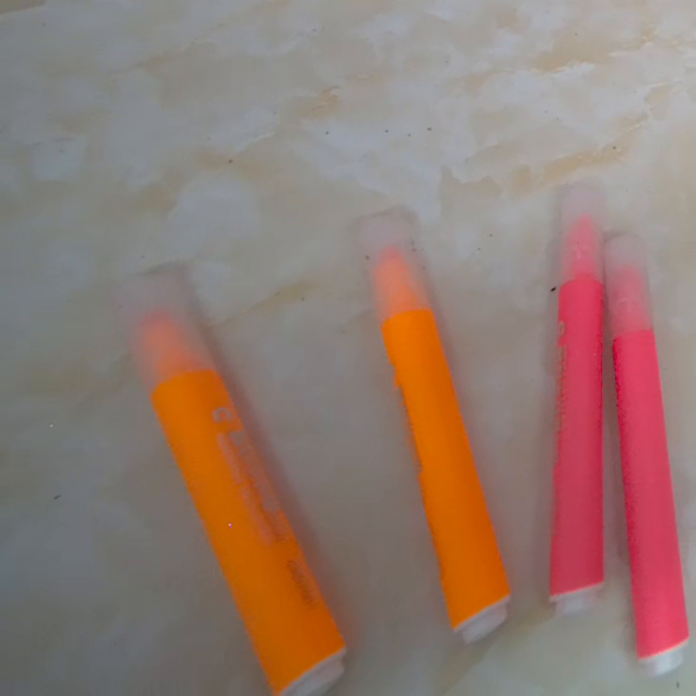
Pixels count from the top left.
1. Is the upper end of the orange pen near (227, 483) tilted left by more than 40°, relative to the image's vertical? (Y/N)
N
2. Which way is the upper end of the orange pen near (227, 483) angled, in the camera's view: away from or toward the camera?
Away.
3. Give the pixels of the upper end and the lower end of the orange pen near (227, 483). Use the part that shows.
(137, 274) and (318, 695)
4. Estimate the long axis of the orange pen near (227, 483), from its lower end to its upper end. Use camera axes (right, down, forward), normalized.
(-0.41, -0.81, 0.43)
